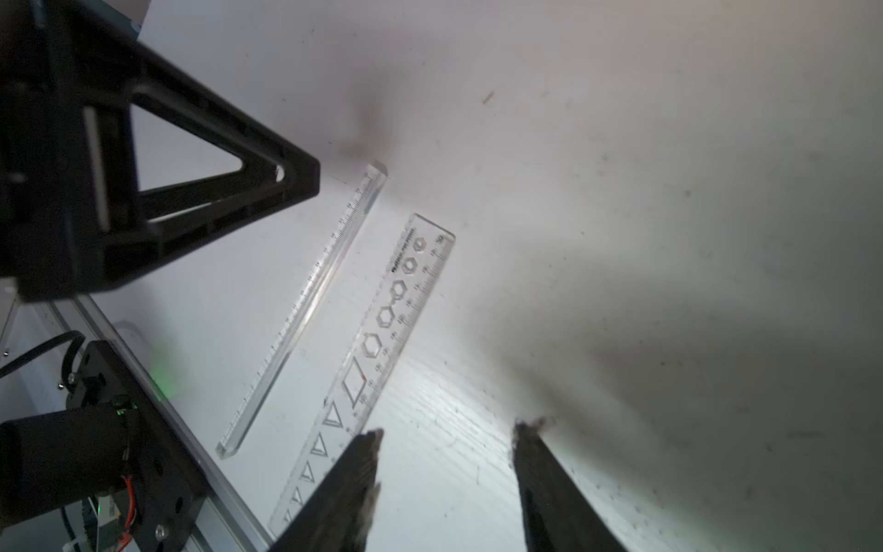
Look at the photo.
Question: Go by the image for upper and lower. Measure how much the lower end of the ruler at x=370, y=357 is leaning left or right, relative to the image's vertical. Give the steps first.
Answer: Ends: lower x=278, y=537; upper x=437, y=225
Result: left by 27°

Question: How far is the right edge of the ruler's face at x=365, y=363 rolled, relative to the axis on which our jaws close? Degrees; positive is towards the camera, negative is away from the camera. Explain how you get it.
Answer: Normal (right, down, forward): x=-0.37, y=-0.10, z=-0.92
Line between the fingertips: x=1.00, y=0.01, z=0.00
Result: 22

